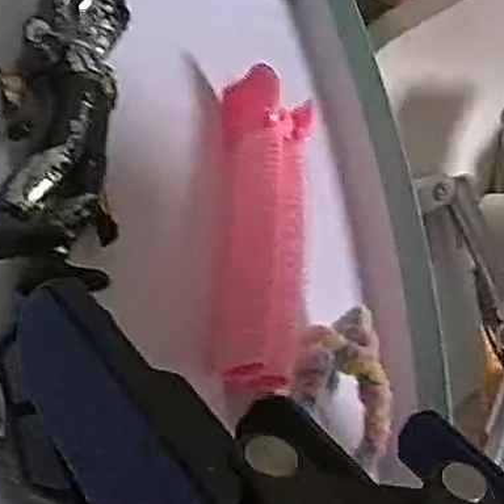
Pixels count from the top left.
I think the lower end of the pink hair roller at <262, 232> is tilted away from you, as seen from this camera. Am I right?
no
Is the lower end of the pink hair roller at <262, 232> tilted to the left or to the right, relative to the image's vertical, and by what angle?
3° left
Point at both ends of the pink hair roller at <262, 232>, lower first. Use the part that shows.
<245, 400> and <263, 63>
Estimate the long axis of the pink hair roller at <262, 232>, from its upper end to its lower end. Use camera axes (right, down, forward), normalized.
[-0.04, 0.88, -0.48]
